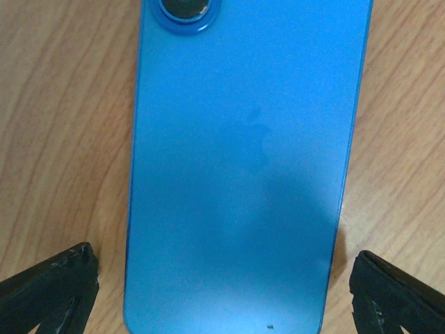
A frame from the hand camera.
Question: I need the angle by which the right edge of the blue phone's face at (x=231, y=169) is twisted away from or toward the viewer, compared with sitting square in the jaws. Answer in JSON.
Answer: {"direction": "away", "degrees": 3}

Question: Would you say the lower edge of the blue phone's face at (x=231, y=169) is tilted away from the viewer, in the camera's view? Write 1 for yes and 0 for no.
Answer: 1

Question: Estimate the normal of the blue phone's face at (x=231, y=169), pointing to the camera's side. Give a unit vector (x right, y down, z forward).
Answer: x=0.03, y=0.13, z=-0.99

